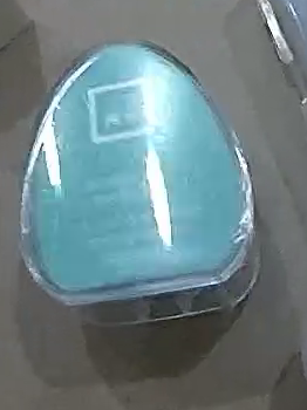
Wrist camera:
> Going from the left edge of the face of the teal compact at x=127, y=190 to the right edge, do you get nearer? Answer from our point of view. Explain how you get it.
Normal (right, down, forward): [-0.23, -0.31, -0.92]
Result: yes
